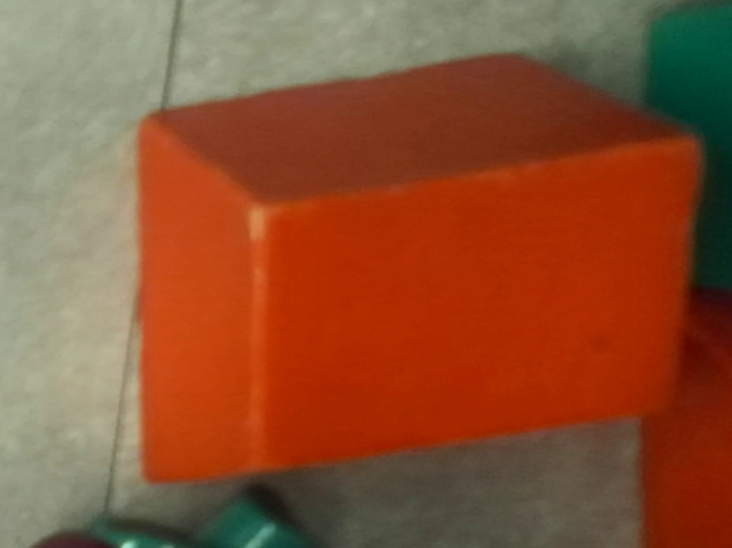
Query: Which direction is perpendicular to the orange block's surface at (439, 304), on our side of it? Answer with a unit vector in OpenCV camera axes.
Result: (0.44, 0.12, -0.89)
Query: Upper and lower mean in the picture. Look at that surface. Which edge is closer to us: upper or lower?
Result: upper
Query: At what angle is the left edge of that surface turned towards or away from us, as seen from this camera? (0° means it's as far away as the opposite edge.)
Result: towards by 29 degrees
